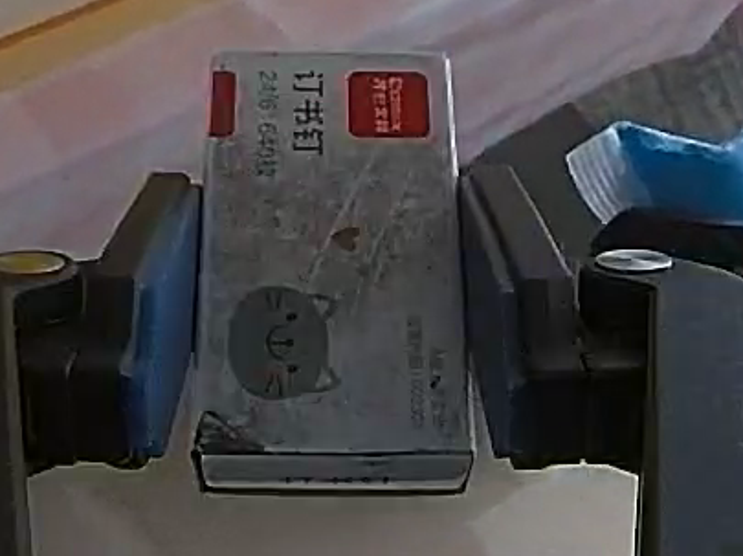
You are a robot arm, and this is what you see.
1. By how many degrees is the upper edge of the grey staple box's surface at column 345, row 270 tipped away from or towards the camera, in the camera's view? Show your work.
Normal (right, down, forward): x=0.02, y=-0.25, z=-0.97
Result: away from the camera by 14°
